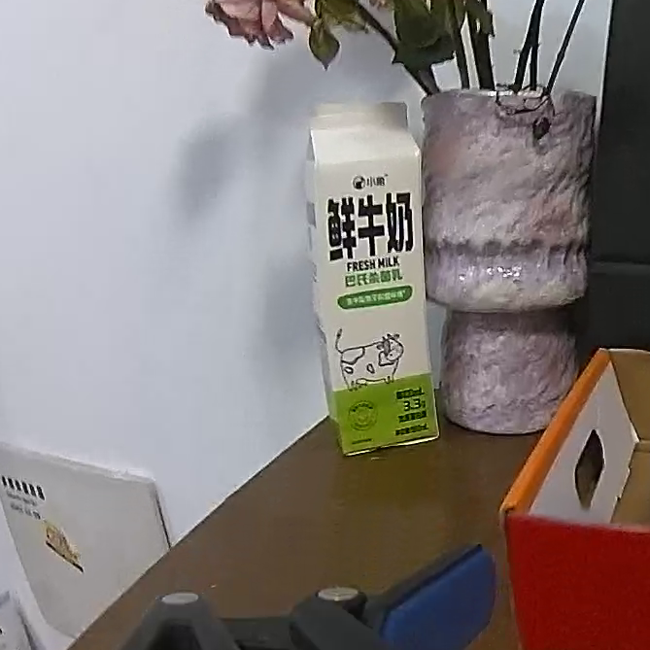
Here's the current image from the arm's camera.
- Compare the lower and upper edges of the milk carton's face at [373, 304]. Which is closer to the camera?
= The upper edge.
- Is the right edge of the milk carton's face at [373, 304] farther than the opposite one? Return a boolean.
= True
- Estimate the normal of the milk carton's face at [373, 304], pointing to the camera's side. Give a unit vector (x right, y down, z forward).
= [0.11, 0.20, -0.97]
